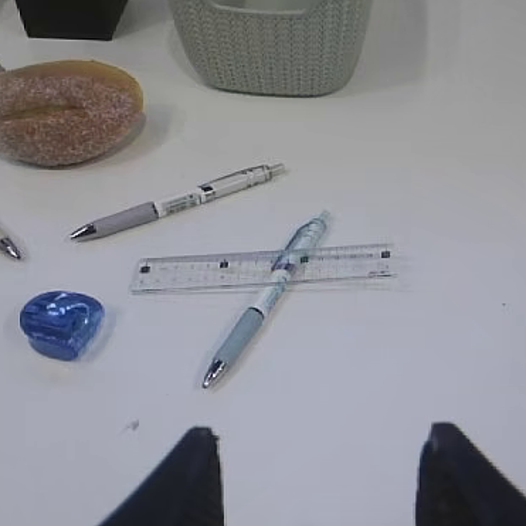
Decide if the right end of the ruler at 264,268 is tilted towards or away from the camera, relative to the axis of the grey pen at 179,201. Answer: towards the camera
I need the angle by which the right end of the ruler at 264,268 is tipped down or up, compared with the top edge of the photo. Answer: 4° up
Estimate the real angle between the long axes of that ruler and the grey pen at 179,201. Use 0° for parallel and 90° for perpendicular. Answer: 25°
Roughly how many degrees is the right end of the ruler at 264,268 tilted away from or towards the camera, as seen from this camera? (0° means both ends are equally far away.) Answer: 3° towards the camera
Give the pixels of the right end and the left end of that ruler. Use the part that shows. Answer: 394,260 and 130,277
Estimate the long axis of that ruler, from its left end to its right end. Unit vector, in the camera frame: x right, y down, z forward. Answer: (1.00, -0.07, -0.06)
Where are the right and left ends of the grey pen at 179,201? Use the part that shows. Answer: 283,166 and 70,238
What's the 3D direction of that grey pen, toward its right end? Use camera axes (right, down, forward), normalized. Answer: (0.90, -0.35, 0.25)
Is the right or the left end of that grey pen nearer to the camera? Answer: the left end
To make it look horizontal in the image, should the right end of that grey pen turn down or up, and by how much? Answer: turn it 19° down
